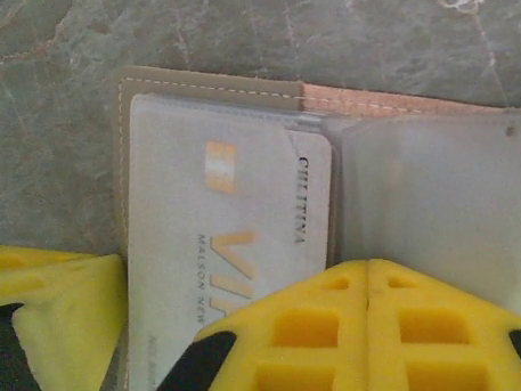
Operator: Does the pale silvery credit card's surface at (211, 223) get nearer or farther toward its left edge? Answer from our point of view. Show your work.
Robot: Normal (right, down, forward): (-0.60, 0.24, -0.77)
Result: farther
